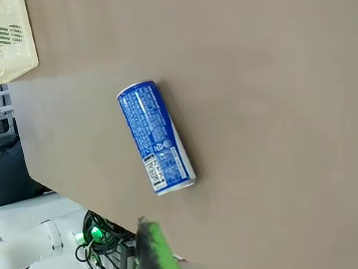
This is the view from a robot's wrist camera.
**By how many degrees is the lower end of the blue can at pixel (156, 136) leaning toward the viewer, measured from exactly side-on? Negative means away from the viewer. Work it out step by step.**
Ends: lower (176, 190); upper (135, 83)
Axis, upper to lower (right, down, forward): [0.37, 0.91, -0.17]
Result: 11

